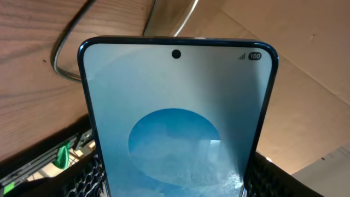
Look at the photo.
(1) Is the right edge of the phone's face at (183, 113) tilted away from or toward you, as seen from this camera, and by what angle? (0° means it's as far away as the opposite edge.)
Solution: 0 deg.
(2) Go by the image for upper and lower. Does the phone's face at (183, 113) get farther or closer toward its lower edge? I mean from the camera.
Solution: Farther.
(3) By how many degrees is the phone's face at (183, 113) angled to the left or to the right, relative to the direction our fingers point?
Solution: Left by 2 deg.
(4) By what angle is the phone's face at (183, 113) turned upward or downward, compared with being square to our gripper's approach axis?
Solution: Up by 3 deg.
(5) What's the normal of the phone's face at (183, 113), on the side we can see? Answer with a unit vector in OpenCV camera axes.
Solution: (-0.04, 0.39, -0.92)
